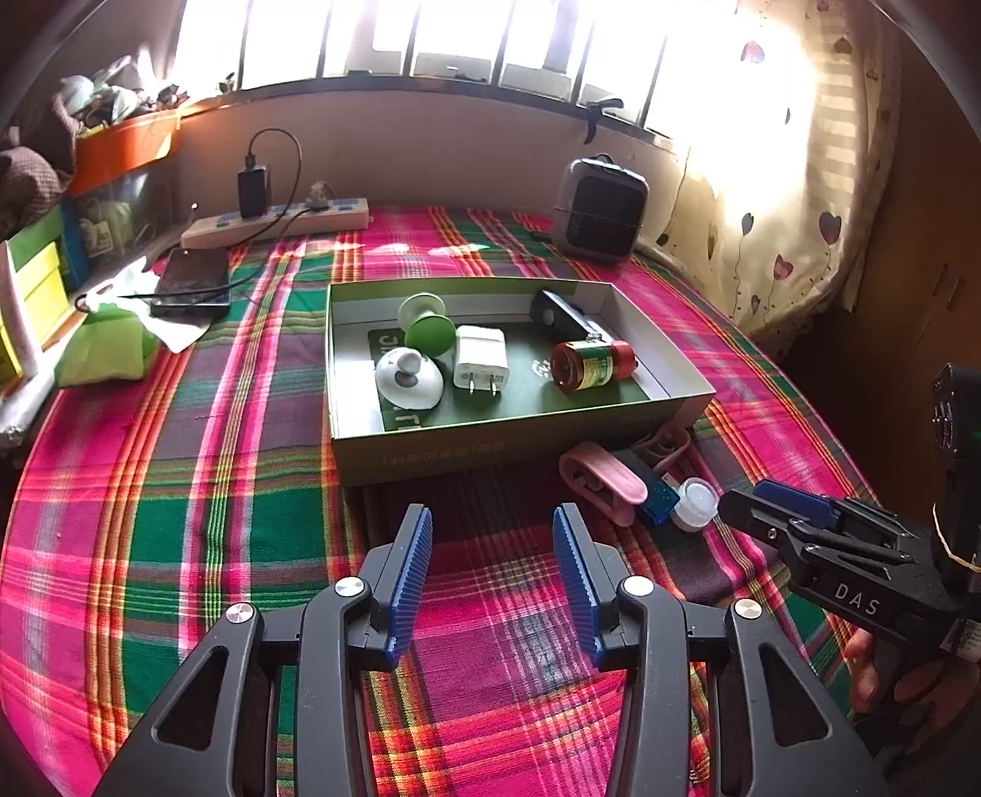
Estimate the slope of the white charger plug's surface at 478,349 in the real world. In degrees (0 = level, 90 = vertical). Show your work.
Normal (right, down, forward): [0.19, -0.69, -0.70]
Up: [0.18, -0.72, -0.67]
Result: 3 deg
